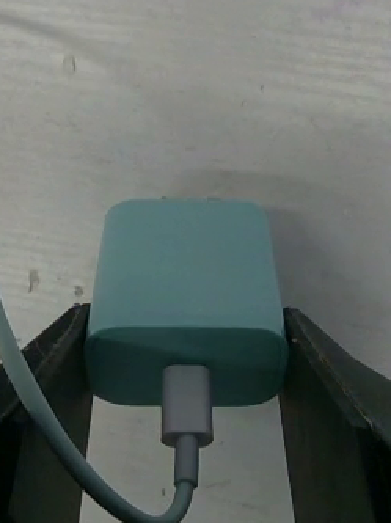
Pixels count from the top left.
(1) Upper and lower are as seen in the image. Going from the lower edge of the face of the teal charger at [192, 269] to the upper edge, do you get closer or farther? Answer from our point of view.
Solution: Farther
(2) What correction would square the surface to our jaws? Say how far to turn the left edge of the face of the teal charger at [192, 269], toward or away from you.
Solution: 0 degrees
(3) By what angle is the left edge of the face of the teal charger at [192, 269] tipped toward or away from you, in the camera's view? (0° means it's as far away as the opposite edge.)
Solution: 0 degrees
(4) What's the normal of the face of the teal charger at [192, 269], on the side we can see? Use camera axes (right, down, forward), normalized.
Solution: [0.00, -0.67, -0.74]
